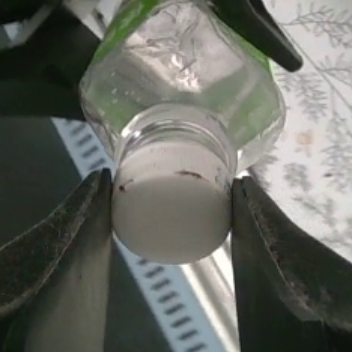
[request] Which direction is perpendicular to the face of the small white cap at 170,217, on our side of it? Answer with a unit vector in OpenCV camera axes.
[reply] (0.01, 0.53, -0.85)
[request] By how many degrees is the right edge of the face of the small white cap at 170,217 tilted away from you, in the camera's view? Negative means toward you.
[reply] 0
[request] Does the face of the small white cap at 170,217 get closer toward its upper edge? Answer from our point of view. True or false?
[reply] true
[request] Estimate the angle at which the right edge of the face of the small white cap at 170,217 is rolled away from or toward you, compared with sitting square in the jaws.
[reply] away by 1°
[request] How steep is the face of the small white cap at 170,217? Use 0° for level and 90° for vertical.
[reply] 35°
